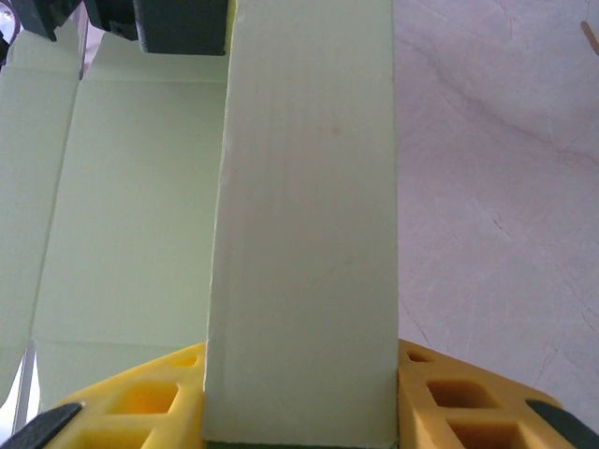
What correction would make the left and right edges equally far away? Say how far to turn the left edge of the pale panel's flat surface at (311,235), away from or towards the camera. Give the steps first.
Normal (right, down, forward): x=0.08, y=-0.21, z=-0.97
Result: Turn it away from the camera by 7 degrees.
